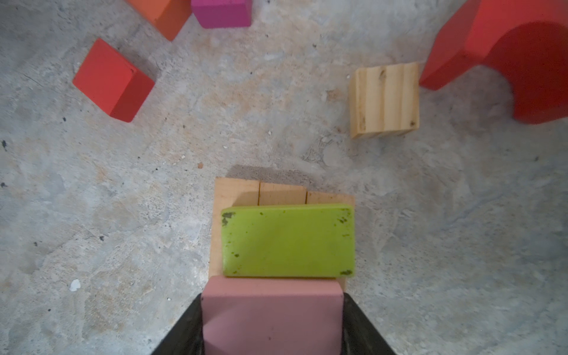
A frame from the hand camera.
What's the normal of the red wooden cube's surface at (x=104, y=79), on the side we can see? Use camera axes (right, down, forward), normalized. [-0.07, -0.03, -1.00]
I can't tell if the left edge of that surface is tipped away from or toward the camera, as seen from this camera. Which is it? Away from the camera.
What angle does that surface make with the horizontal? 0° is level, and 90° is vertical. 1°.
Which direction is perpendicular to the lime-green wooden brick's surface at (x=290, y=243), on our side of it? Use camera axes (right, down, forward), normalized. [-0.05, -0.03, -1.00]
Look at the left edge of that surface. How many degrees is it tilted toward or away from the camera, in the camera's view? 1° away from the camera.
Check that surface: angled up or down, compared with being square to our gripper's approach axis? Up.
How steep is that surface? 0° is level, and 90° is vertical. 1°.
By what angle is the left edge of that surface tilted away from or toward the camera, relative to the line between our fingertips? 6° away from the camera.
